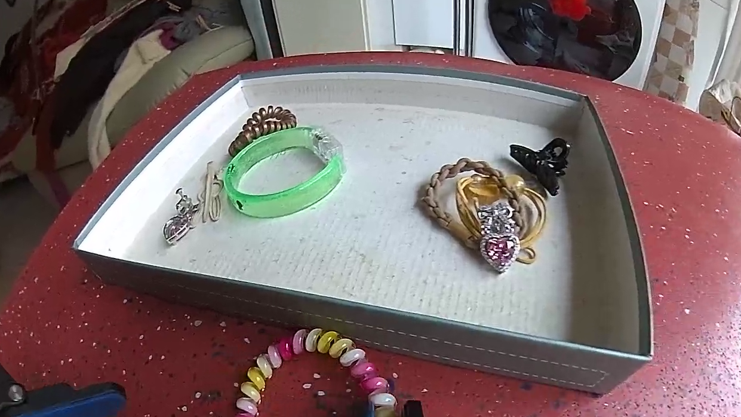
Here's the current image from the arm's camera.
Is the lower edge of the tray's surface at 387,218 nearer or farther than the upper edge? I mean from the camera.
Nearer
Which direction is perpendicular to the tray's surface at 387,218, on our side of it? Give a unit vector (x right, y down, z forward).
[-0.10, -0.73, -0.67]
